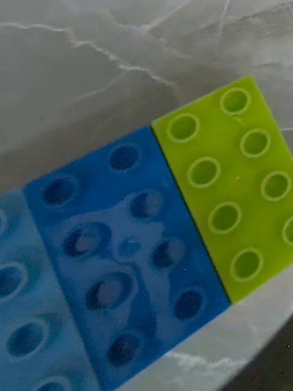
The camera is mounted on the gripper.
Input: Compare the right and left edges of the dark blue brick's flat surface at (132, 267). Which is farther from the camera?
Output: The left edge
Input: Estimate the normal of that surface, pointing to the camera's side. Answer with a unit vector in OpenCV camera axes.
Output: x=-0.25, y=-0.10, z=-0.96
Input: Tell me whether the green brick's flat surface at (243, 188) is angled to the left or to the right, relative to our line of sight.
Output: To the left
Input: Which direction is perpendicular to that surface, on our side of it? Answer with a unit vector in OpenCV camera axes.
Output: x=-0.29, y=-0.06, z=-0.95
